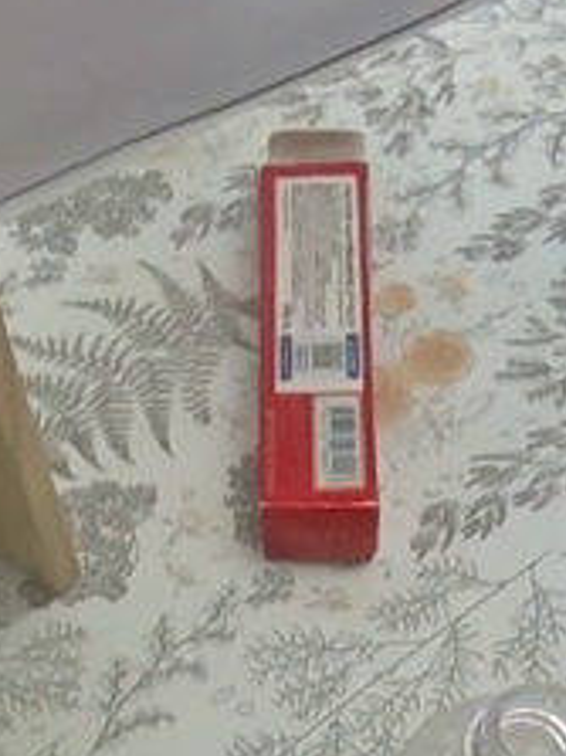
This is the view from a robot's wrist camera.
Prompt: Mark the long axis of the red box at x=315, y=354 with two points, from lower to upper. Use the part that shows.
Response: x=320, y=561 and x=310, y=132

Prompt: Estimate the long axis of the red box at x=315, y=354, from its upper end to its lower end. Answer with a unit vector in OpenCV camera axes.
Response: (0.01, 0.79, -0.61)

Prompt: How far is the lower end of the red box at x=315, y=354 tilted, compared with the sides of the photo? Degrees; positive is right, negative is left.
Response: 1

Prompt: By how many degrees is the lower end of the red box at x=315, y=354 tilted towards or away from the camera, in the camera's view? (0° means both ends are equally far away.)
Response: 39 deg towards

